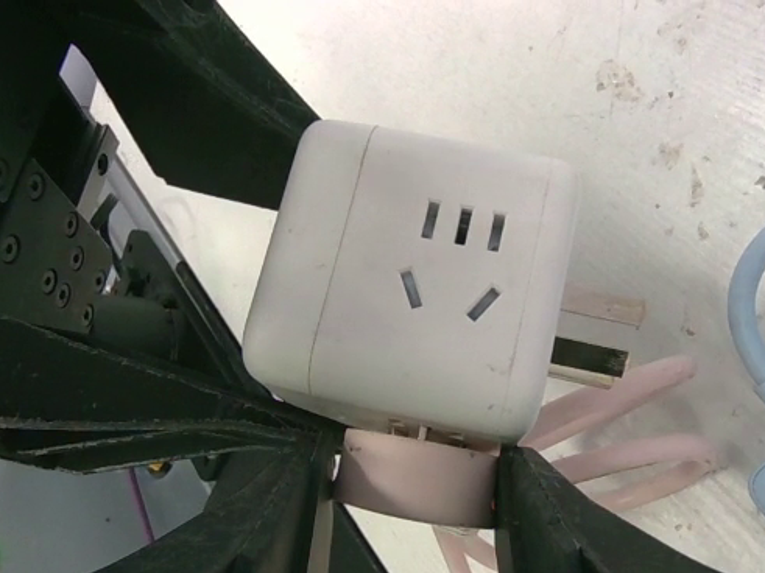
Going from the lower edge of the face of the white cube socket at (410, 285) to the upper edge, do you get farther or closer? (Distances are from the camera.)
Farther
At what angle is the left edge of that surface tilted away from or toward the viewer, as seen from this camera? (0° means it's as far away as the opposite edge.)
5 degrees away
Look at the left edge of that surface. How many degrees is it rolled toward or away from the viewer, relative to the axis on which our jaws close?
4 degrees away
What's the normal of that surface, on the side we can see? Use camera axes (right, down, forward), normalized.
x=-0.12, y=-0.30, z=-0.95
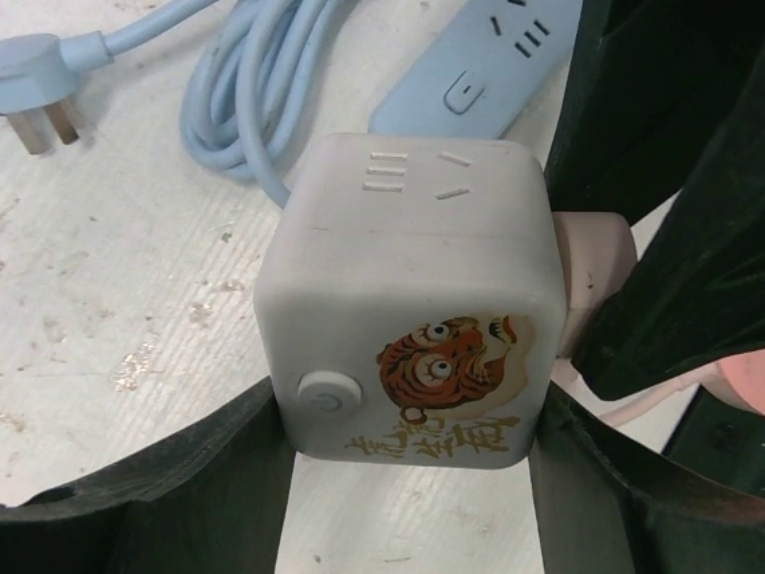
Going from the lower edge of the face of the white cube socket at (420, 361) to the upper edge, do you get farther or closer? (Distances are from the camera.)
Closer
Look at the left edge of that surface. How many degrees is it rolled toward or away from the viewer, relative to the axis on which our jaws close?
1 degree away
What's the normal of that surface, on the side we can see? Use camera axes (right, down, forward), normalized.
x=-0.09, y=0.58, z=-0.81
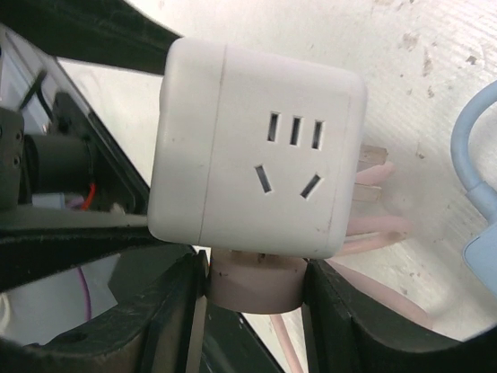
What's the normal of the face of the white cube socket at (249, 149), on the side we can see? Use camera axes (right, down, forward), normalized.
x=0.08, y=0.06, z=-0.99
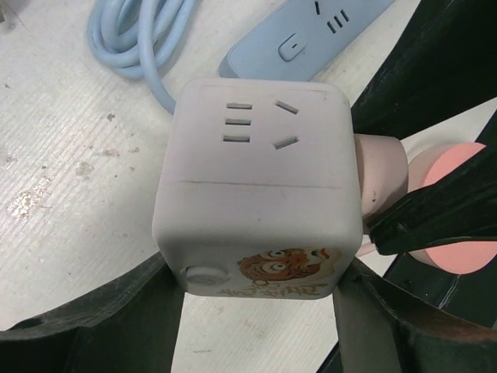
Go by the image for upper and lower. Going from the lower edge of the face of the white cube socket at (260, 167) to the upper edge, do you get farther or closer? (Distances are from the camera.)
Farther
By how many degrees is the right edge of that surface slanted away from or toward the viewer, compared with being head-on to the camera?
2 degrees away
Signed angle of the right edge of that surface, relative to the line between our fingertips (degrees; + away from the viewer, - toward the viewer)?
4
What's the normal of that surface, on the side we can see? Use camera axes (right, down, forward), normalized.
x=0.00, y=-0.53, z=-0.85
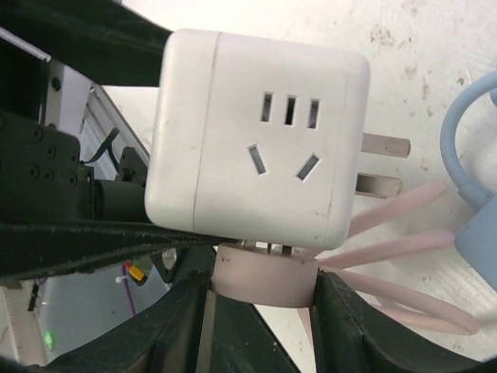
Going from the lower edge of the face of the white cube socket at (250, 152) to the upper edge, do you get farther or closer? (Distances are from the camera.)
Farther
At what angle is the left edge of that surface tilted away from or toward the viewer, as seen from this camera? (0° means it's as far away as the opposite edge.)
2 degrees away
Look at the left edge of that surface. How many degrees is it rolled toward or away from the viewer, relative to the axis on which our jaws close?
0 degrees
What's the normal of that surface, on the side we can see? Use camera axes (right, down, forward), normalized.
x=-0.04, y=-0.07, z=-1.00
